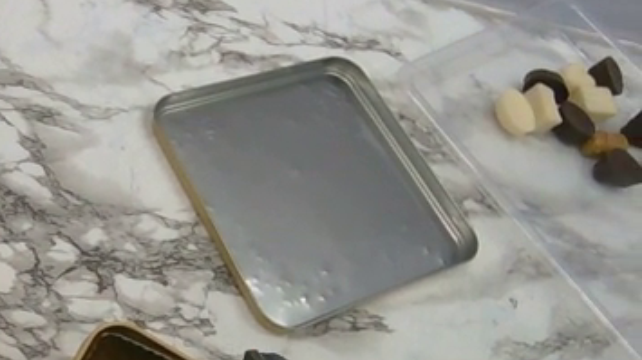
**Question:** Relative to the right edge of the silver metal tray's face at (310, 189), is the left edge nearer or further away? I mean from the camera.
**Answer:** nearer

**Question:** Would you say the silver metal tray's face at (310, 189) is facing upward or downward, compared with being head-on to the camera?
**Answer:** up

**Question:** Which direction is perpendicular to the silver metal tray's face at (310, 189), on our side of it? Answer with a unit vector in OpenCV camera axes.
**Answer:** (0.45, -0.53, -0.71)

